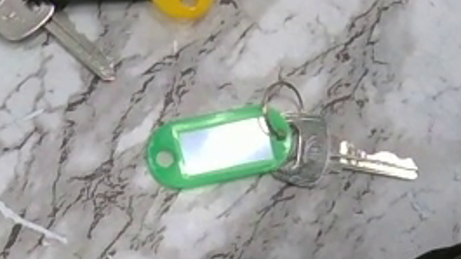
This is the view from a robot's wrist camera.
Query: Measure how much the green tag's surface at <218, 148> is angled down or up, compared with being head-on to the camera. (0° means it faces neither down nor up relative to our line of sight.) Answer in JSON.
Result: {"direction": "up", "degrees": 17}
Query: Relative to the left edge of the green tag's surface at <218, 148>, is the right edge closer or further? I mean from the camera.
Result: Further.
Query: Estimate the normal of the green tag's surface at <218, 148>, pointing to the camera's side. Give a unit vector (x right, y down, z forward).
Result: x=0.15, y=-0.31, z=-0.94
